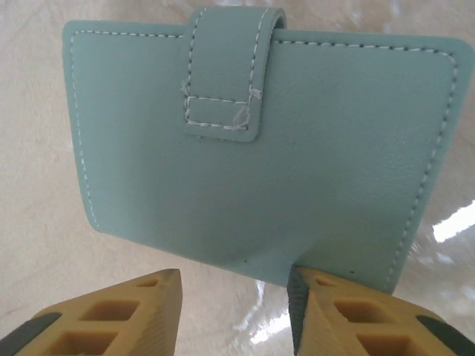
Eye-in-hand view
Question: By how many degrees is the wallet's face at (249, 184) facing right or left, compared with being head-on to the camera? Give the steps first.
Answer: Normal (right, down, forward): x=-0.34, y=0.36, z=-0.87
Result: 19° left

